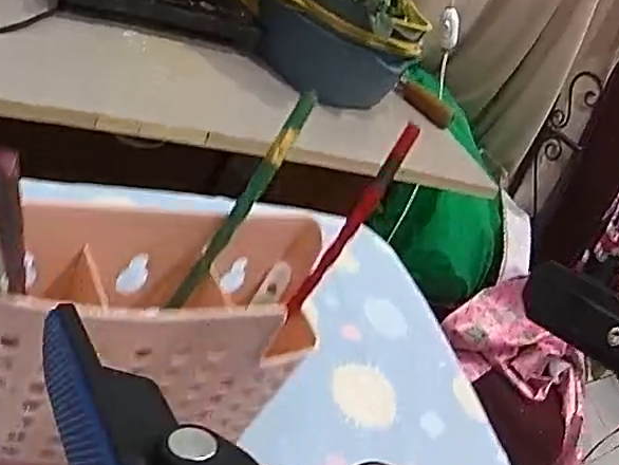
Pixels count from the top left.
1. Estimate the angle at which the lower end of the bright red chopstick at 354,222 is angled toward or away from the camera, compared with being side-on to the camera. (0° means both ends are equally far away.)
Toward the camera by 5 degrees
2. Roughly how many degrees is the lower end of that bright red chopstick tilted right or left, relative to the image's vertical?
Left by 35 degrees
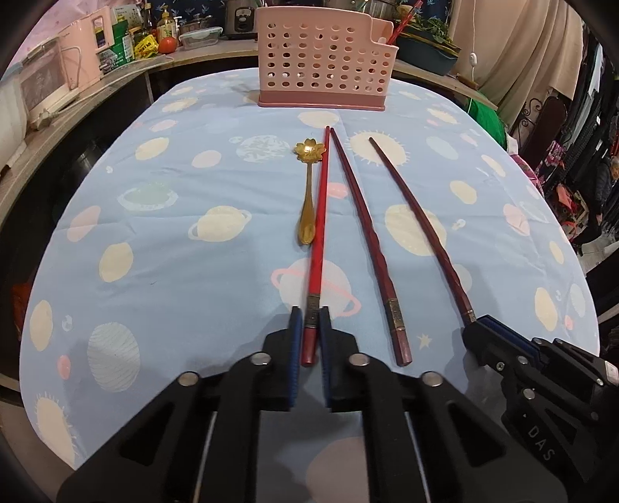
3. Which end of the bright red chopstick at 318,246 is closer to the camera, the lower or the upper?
The lower end
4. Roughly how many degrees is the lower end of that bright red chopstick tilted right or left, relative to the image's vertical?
Left by 5 degrees
